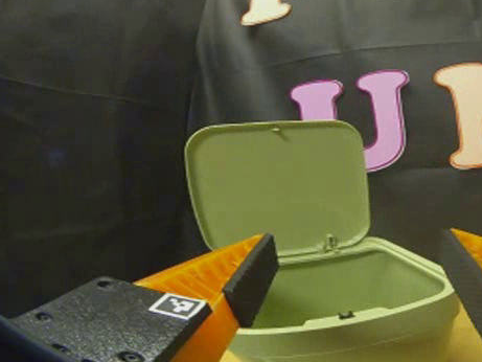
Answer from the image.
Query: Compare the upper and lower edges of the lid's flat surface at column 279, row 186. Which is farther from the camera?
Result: lower
